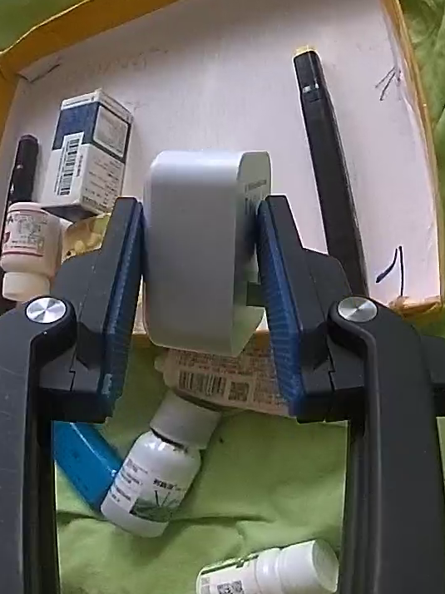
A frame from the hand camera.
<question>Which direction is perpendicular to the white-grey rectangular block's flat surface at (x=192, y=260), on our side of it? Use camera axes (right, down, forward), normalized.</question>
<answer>[-0.23, 0.23, -0.94]</answer>
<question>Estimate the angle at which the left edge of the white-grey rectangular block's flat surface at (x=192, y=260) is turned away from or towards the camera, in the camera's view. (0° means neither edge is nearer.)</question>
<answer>17° away from the camera.</answer>
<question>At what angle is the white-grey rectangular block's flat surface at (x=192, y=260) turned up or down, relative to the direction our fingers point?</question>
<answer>25° up.</answer>
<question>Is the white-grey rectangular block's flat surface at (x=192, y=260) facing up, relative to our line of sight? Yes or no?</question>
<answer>No.</answer>
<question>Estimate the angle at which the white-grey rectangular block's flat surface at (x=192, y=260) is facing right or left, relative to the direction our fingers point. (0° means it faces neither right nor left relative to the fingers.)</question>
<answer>19° left.</answer>
